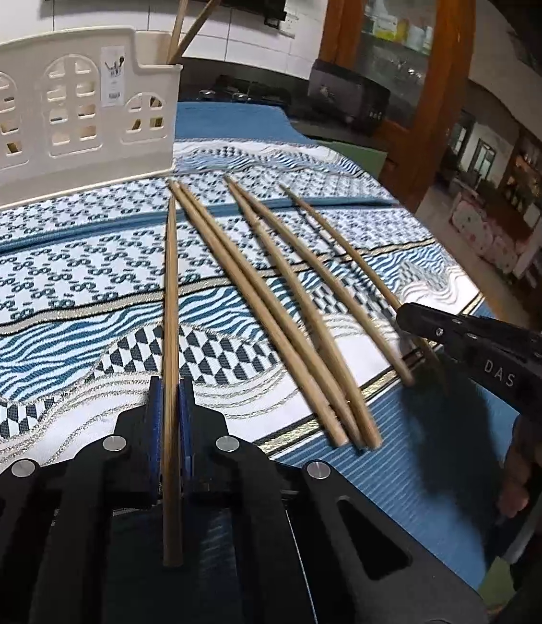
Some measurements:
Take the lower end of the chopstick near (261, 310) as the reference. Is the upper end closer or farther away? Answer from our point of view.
farther away
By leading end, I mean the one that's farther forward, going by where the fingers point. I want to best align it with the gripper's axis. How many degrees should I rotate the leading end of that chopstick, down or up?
turn it 39° down
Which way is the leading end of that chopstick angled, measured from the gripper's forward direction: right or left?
left
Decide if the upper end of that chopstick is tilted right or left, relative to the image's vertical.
left
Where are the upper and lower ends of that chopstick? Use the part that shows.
(167, 182) and (341, 446)
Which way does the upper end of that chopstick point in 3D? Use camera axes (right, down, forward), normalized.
[-0.52, -0.76, 0.39]
